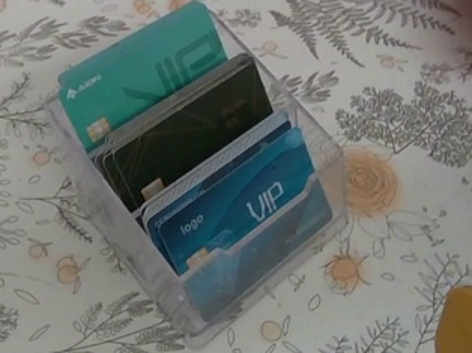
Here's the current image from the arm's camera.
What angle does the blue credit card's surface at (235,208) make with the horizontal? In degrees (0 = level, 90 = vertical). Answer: 51 deg
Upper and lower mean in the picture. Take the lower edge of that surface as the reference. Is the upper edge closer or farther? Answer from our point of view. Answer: closer
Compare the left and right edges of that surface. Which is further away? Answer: right
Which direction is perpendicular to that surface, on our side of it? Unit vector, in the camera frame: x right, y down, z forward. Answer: x=0.59, y=0.21, z=-0.78
